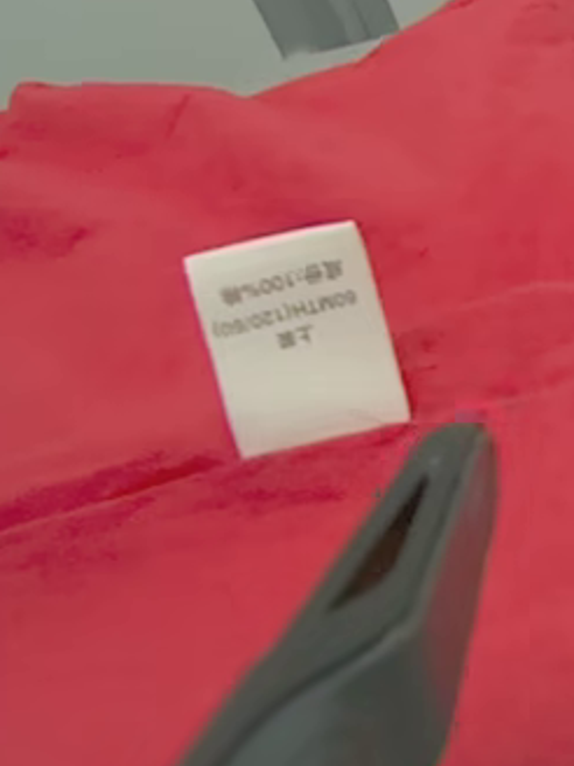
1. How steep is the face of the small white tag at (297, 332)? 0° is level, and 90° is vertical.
58 deg
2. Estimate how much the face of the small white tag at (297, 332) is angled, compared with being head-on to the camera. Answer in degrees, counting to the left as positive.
14
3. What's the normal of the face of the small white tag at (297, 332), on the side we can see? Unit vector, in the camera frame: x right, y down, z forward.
(-0.25, 0.17, -0.95)
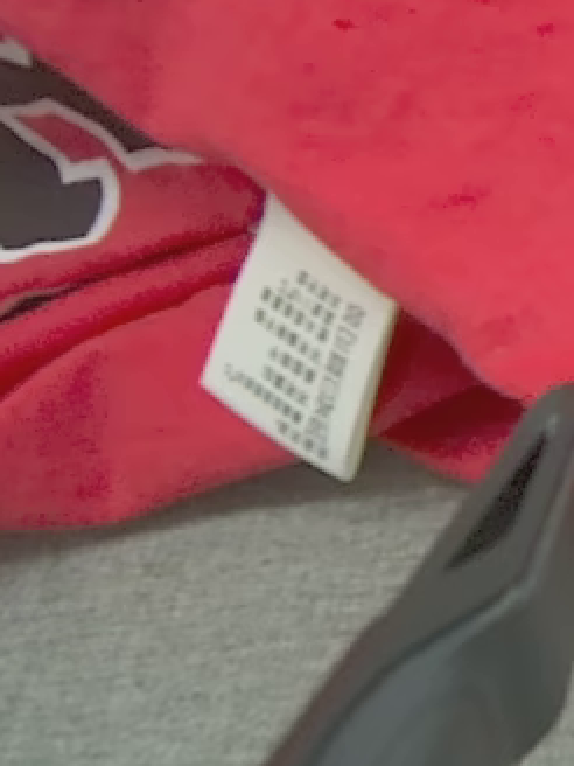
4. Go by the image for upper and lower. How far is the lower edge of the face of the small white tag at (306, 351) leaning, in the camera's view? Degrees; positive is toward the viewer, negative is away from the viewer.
5
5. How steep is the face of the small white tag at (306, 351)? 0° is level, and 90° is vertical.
30 deg
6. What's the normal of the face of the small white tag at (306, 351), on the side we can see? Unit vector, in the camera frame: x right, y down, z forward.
(-0.70, -0.04, -0.71)
